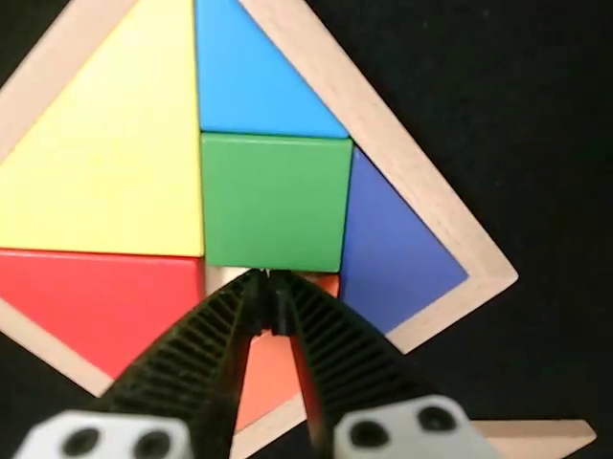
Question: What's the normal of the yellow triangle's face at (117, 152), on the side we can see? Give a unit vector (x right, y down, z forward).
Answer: (0.04, 0.41, -0.91)

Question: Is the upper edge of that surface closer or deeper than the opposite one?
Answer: closer

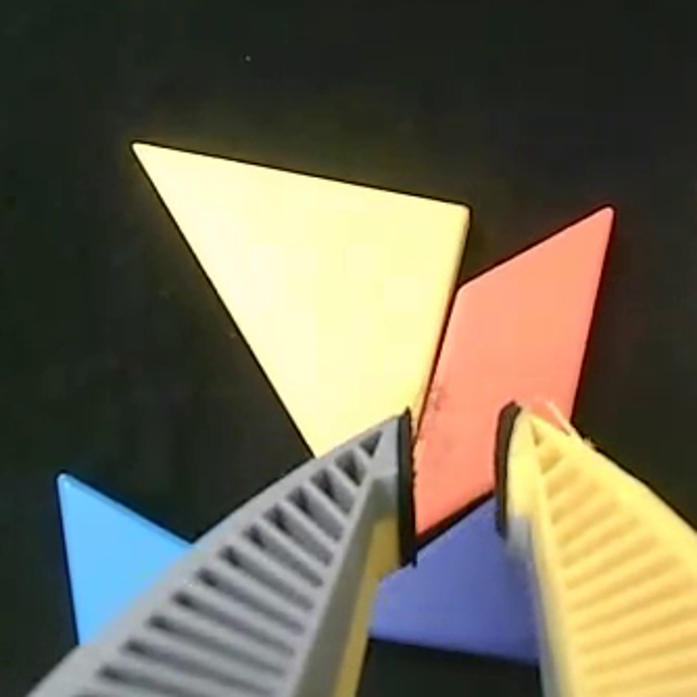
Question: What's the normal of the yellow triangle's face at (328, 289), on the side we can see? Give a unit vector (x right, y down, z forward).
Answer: (-0.16, -0.32, -0.93)

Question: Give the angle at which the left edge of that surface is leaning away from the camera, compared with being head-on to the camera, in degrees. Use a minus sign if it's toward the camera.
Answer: 11

